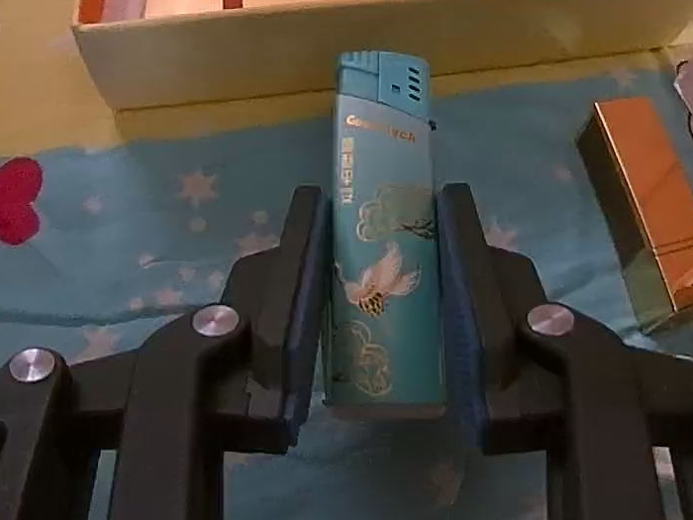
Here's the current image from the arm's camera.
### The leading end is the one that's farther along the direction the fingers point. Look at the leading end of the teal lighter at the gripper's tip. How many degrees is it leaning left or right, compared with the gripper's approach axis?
0°

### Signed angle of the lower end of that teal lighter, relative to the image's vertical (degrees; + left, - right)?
0

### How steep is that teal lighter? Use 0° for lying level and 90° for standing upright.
0°

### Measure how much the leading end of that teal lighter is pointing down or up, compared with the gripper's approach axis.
33° up

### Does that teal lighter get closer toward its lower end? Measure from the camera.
yes

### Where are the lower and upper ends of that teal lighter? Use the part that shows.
385,416 and 385,50

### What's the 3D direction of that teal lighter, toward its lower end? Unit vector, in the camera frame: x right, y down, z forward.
(-0.03, 0.93, -0.36)

